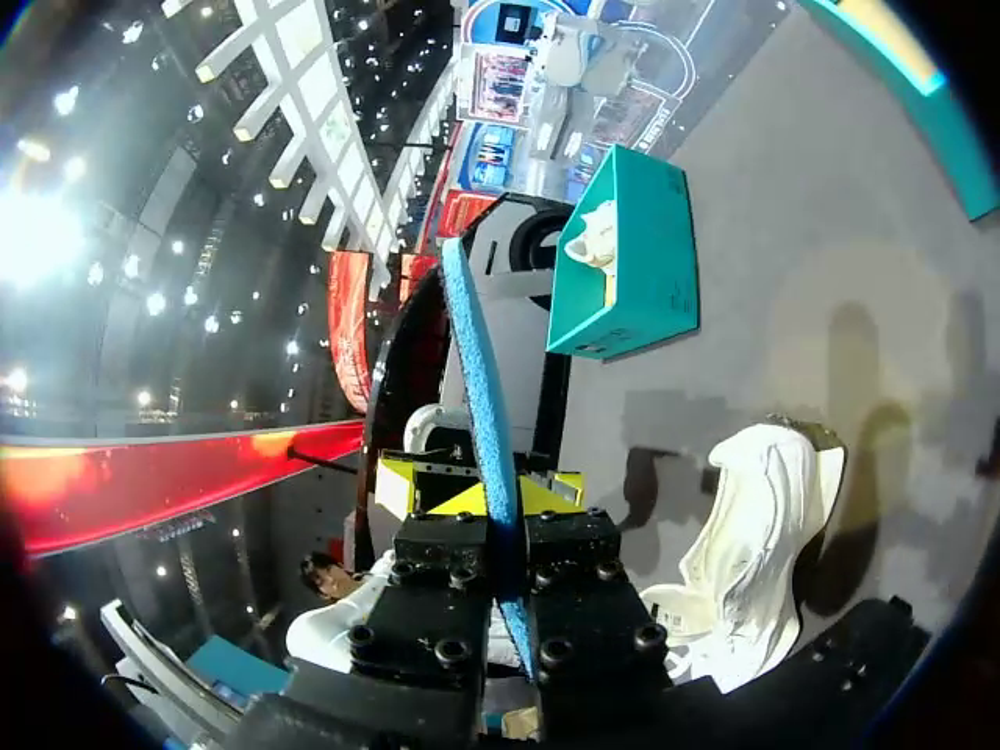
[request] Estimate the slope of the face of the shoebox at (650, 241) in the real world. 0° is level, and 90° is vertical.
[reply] 88°.
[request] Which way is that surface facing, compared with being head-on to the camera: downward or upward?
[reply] Upward.
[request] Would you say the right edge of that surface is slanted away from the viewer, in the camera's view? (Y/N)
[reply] Y
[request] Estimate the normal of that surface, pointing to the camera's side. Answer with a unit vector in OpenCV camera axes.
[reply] x=0.13, y=-0.09, z=-0.99
